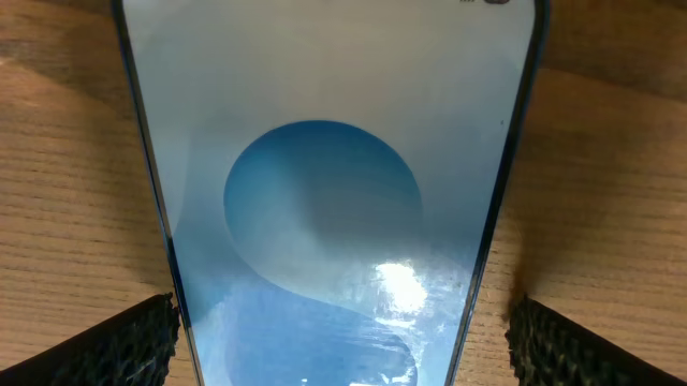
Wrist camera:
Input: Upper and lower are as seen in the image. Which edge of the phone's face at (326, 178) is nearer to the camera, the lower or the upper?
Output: upper
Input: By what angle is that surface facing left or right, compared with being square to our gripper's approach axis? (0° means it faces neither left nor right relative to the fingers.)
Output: 2° left
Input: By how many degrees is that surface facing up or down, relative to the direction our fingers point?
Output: 0°
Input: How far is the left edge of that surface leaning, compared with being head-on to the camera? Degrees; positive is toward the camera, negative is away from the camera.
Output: -5
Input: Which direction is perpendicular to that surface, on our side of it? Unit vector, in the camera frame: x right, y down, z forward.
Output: (-0.04, 0.44, -0.90)
